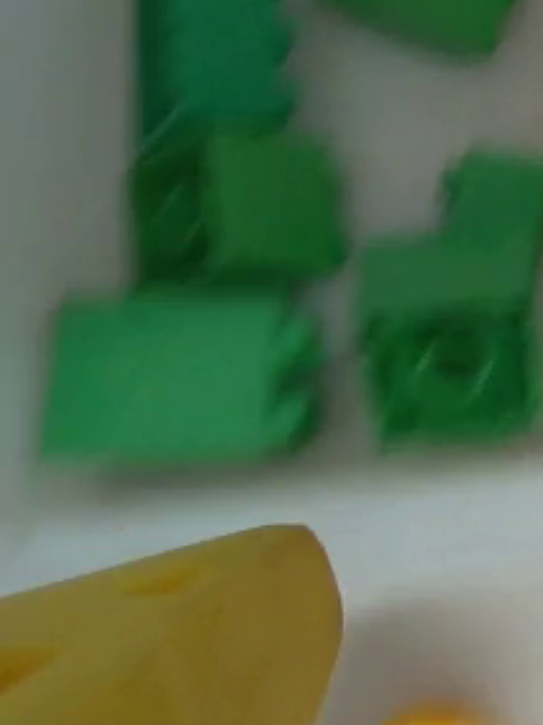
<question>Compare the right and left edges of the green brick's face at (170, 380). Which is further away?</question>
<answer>left</answer>
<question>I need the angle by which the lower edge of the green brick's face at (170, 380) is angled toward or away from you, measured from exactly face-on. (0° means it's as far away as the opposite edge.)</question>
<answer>4° toward</answer>
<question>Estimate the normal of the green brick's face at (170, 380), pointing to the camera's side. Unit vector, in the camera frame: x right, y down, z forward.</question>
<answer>[-0.22, -0.08, -0.97]</answer>
